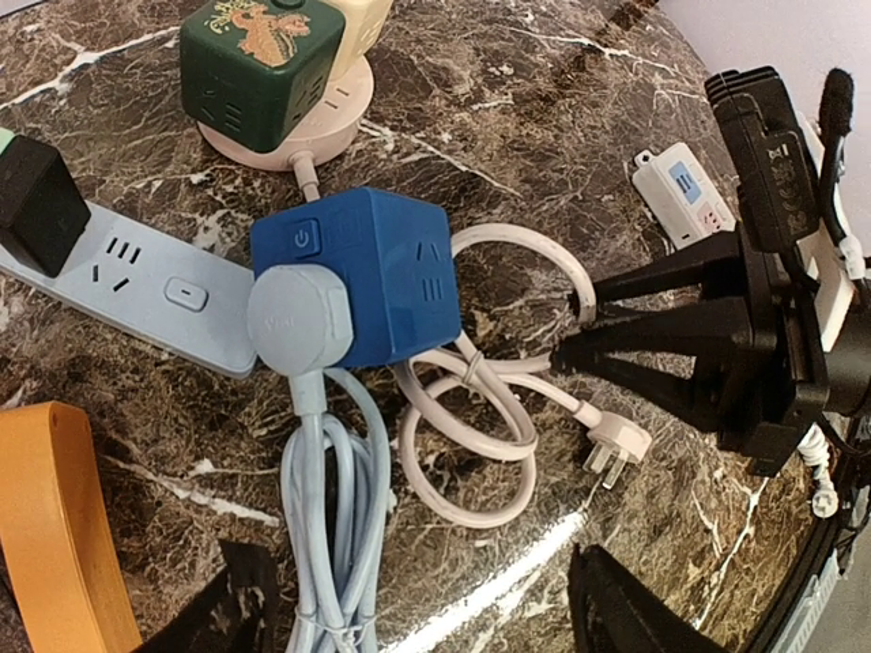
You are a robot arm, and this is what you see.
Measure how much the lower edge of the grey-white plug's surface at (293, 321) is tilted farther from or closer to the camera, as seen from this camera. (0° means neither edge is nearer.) farther by 6°
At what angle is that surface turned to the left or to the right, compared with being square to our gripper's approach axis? left by 16°
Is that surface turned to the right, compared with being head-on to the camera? no
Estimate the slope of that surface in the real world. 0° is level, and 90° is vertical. 43°
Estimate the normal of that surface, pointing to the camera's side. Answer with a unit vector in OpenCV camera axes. x=-0.25, y=0.09, z=-0.96
